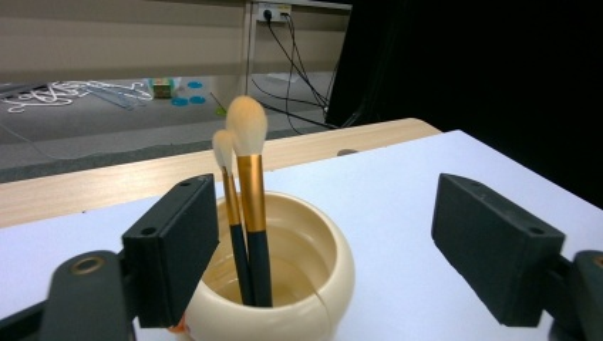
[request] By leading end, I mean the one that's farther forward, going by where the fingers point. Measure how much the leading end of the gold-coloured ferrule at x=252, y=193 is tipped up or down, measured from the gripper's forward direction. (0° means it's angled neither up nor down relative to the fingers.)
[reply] 70° up
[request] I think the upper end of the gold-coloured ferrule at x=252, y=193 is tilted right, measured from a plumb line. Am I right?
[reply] no
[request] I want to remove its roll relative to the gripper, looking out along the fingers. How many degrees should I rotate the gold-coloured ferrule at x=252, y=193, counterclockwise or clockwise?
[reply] turn it 5° clockwise
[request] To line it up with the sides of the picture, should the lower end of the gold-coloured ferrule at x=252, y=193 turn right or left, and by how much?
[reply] turn it 5° left
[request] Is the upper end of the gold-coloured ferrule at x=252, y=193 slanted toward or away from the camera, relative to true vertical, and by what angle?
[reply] 39° away from the camera
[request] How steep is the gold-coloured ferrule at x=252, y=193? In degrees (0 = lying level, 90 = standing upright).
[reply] 50°
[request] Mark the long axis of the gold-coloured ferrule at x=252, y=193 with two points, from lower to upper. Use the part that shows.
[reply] x=255, y=231 and x=249, y=156
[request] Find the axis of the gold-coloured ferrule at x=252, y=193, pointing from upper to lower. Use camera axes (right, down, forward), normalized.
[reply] (0.09, 0.99, -0.05)
